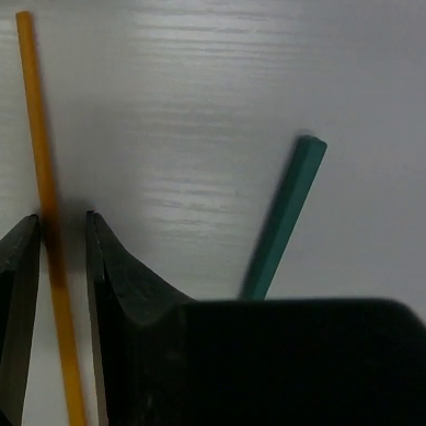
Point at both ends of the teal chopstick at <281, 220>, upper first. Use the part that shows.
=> <314, 136> and <248, 301>
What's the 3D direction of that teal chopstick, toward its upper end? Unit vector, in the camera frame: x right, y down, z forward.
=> x=0.31, y=-0.89, z=-0.32
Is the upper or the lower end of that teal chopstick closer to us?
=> upper
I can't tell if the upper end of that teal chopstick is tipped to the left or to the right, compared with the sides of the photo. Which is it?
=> right
